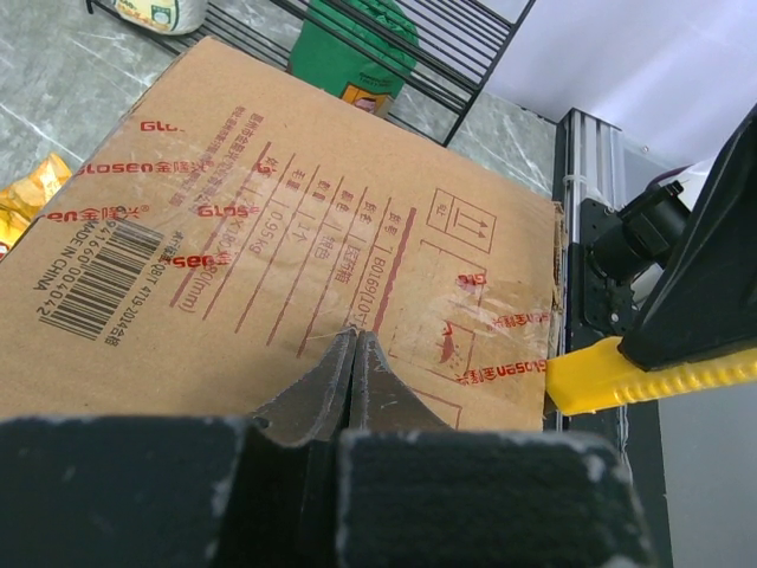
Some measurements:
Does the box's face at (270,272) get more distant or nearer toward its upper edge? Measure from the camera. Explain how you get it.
Normal (right, down, forward): [0.32, -0.42, -0.85]
Result: more distant
